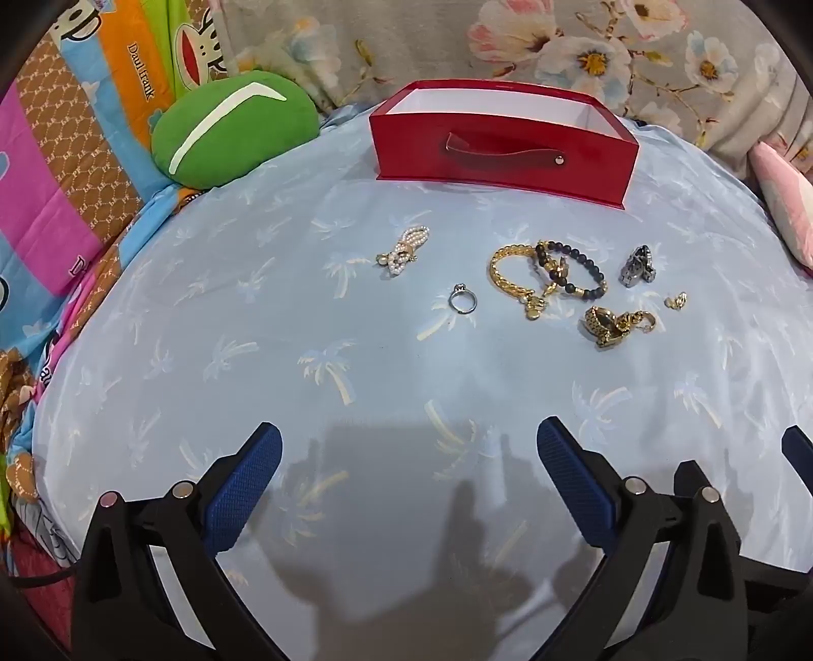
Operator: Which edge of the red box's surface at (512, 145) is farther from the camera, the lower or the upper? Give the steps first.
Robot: Normal (right, down, forward): [-0.26, 0.77, -0.58]
Result: Lower
